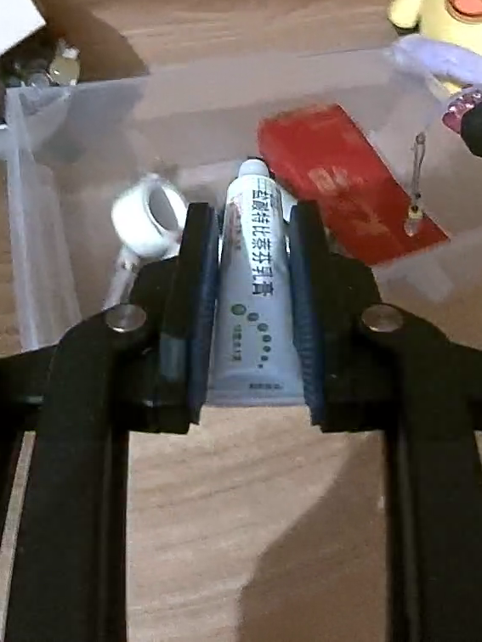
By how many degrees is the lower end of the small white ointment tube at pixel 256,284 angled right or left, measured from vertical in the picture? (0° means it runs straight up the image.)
1 degree left.
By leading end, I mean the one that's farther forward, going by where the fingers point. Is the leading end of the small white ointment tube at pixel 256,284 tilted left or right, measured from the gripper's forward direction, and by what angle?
1 degree right.
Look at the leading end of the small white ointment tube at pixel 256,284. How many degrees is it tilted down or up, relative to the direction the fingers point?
11 degrees up.
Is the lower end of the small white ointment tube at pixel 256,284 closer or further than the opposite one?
Closer.
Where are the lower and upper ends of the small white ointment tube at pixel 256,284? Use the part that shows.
253,408 and 258,159
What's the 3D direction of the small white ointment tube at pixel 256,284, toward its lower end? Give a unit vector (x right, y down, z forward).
(-0.04, 0.79, -0.62)
